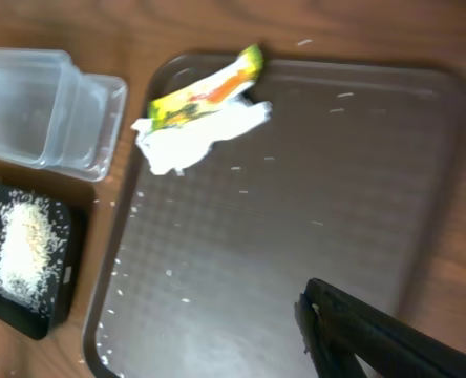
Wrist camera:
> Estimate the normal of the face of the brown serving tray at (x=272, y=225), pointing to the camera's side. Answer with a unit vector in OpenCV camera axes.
(-0.23, -0.08, -0.97)
